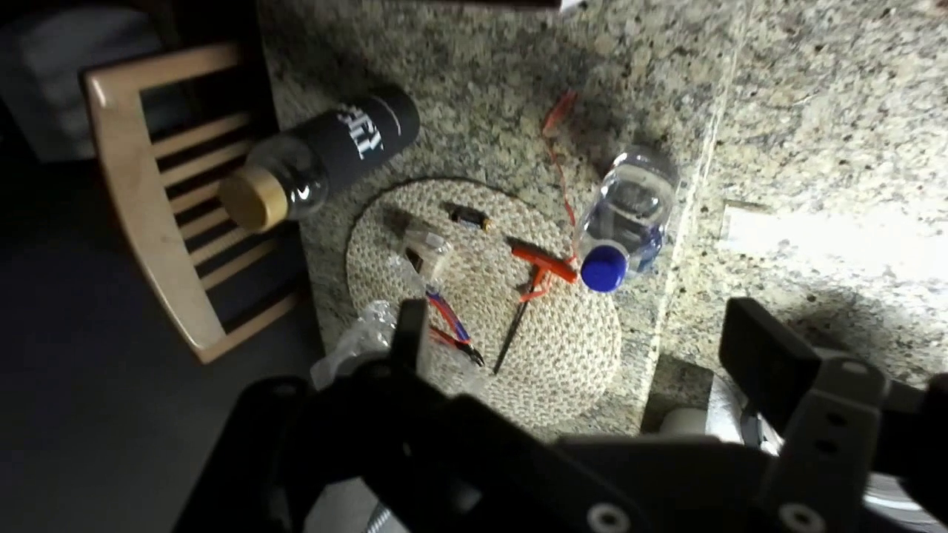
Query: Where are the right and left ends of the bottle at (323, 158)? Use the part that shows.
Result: (411, 100) and (231, 218)
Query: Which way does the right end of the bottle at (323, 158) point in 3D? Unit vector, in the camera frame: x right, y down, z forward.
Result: x=0.47, y=-0.57, z=0.68
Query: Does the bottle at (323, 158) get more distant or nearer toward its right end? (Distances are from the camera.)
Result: more distant
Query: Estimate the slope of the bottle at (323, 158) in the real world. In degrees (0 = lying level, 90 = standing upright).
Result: 83°
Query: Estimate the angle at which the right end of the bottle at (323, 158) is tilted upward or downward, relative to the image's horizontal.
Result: upward by 33°
